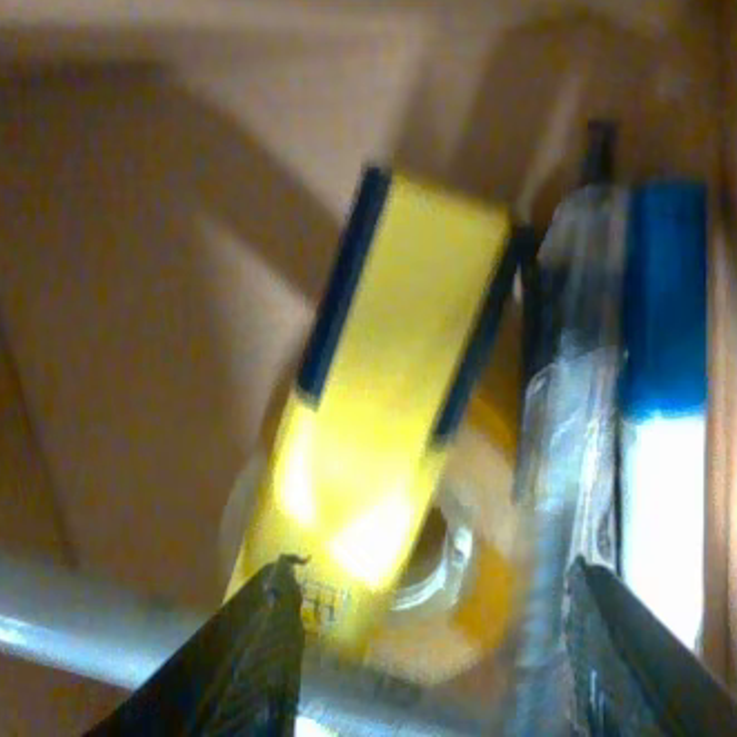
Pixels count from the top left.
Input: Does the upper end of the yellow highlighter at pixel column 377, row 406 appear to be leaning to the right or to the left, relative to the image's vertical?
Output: right
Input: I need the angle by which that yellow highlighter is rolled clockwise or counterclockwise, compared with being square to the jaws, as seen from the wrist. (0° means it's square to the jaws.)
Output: 18 deg CW
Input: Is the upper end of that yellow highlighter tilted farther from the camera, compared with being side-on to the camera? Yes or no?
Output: no
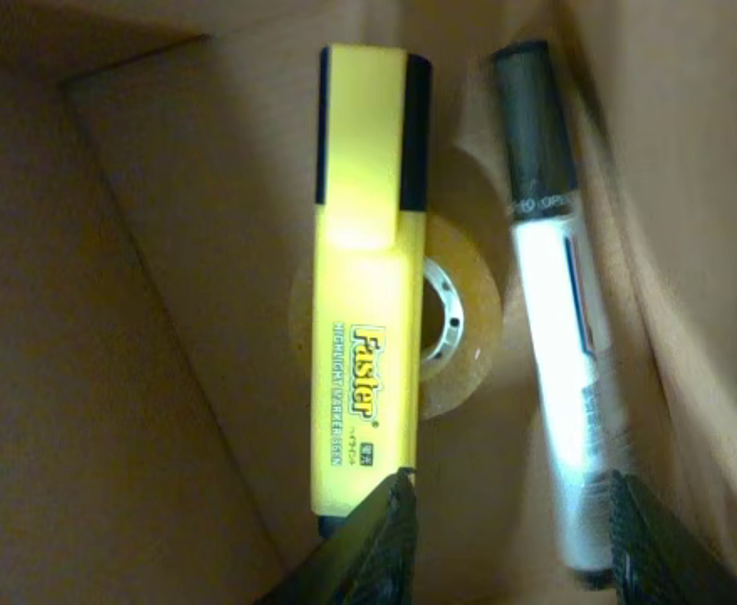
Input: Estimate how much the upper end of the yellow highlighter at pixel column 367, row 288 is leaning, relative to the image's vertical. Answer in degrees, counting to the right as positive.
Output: 1
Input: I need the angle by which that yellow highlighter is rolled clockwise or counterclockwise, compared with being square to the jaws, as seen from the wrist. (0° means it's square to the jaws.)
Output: 3 deg CW
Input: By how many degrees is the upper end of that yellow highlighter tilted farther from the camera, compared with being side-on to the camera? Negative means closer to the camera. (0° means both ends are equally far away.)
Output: -10
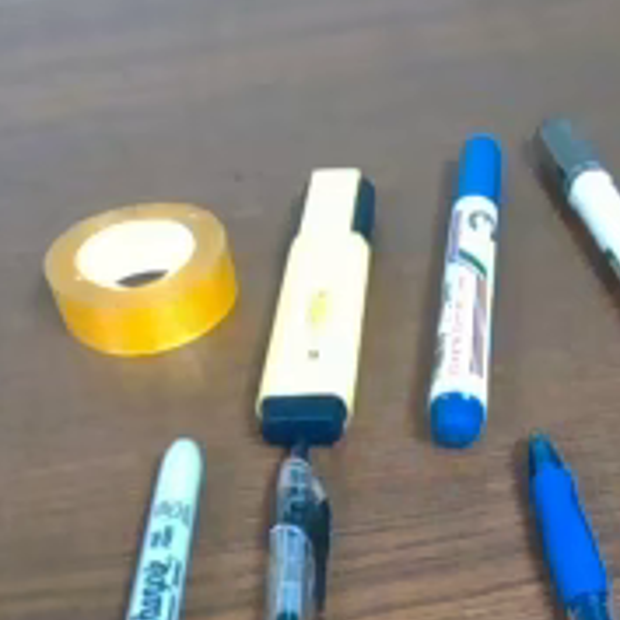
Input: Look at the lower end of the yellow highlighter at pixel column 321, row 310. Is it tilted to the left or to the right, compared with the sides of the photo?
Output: left
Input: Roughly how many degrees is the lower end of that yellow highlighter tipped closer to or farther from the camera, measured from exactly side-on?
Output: 50 deg closer
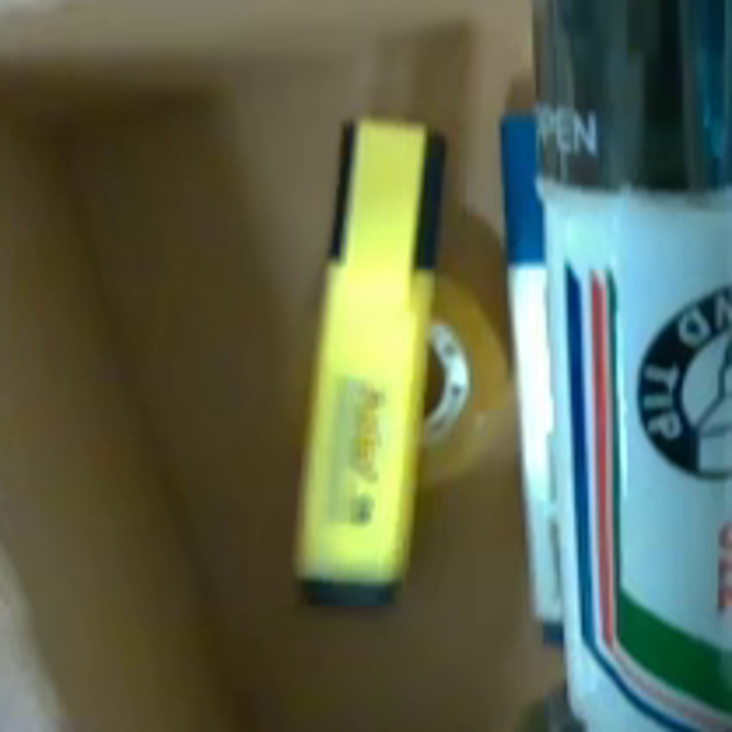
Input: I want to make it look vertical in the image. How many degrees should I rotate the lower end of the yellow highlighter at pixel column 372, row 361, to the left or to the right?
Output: turn it 6 deg right
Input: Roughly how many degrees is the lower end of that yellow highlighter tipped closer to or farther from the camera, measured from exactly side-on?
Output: 5 deg farther
